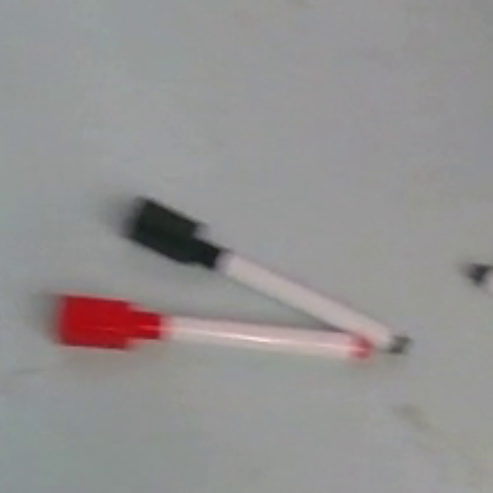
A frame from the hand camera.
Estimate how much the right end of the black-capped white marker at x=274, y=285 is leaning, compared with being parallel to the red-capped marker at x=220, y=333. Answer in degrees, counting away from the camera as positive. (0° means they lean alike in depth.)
-12
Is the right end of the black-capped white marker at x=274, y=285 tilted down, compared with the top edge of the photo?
yes
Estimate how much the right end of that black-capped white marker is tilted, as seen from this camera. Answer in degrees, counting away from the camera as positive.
3
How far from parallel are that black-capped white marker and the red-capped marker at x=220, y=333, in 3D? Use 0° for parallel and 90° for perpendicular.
22°
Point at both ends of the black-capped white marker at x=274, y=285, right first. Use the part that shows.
x=408, y=347 and x=130, y=218
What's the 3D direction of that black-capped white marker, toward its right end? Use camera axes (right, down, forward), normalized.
(0.91, 0.41, 0.01)
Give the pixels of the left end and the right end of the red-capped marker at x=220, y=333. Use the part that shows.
x=56, y=319 and x=373, y=347
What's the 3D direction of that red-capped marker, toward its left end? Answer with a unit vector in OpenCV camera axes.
(-0.97, -0.10, -0.23)
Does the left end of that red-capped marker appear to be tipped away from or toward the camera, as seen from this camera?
toward
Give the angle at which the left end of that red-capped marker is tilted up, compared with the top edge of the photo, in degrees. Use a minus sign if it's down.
5
